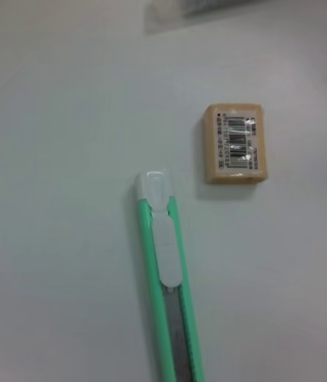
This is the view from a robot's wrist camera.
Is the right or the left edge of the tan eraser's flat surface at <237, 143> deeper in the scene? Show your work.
Normal (right, down, forward): x=0.18, y=-0.24, z=-0.96
Result: The right edge.

